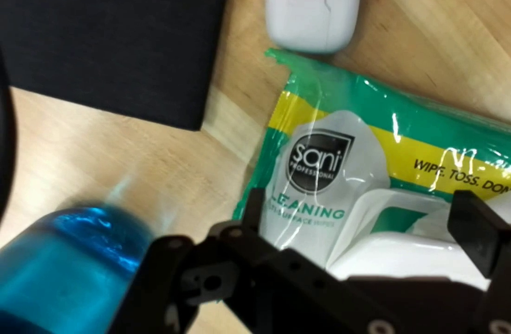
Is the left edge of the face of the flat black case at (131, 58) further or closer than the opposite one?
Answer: further
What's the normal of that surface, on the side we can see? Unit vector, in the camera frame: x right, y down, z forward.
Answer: [-0.08, 0.32, -0.94]
